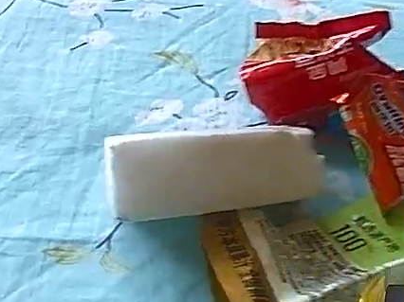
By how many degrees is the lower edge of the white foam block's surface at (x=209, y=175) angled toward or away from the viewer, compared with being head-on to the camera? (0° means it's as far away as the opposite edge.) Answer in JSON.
{"direction": "away", "degrees": 9}
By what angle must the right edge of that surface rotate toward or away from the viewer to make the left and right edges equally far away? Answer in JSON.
{"turn": "toward", "degrees": 7}
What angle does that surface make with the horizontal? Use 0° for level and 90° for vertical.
55°
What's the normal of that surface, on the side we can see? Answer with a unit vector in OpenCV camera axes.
(0.11, 0.12, -0.99)
